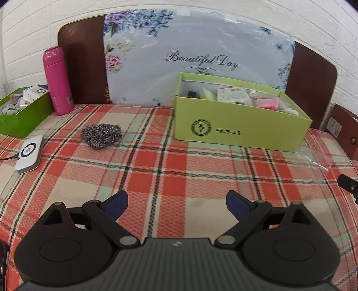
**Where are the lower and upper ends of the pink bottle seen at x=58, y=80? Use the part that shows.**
x=66, y=113 and x=52, y=47

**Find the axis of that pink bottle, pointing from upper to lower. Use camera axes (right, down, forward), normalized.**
[-0.07, 0.76, 0.65]

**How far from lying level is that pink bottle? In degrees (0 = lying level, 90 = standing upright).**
89 degrees

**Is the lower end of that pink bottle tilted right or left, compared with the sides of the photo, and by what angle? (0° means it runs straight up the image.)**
Right by 12 degrees

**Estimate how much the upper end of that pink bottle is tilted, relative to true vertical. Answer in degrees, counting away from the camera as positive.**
0

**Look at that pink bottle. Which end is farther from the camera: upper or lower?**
The lower end

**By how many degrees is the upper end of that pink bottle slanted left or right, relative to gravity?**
0 degrees

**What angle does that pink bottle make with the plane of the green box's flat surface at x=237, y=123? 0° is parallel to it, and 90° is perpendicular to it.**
0 degrees

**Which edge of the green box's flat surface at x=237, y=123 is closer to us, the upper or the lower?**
The upper edge

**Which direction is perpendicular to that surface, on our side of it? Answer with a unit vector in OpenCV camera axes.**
[-0.06, 0.65, -0.75]

